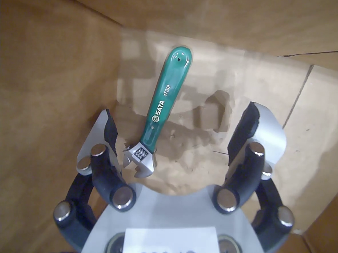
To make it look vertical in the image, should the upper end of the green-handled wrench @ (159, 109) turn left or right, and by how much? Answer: turn it 22 degrees left
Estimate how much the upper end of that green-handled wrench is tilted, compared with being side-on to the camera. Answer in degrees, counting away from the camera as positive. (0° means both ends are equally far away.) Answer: -27
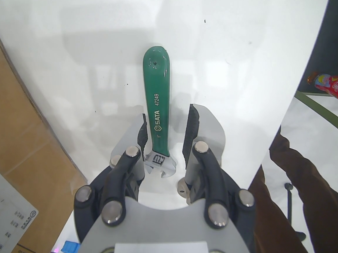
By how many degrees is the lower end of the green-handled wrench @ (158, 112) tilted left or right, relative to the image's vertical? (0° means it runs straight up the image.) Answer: 2 degrees right
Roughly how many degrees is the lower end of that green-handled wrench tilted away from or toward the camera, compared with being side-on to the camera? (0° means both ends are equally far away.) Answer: 39 degrees away
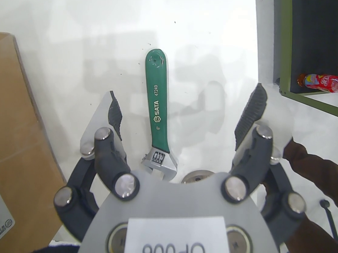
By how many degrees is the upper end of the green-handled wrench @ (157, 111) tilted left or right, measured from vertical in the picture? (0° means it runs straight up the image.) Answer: 1 degree left
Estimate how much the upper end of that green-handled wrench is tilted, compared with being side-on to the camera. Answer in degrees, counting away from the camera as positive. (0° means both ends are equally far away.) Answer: -27
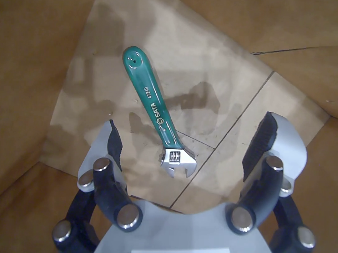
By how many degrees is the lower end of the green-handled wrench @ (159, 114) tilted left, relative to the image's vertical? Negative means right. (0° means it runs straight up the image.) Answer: -23
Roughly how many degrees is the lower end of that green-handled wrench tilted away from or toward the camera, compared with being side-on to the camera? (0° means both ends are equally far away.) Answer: 23 degrees away
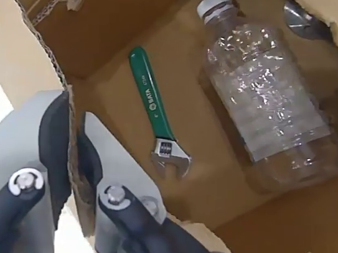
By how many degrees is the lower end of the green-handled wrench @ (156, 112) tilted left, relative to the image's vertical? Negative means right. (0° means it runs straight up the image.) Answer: -18
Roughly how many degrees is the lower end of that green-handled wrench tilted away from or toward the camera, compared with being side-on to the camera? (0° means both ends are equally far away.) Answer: 6 degrees toward
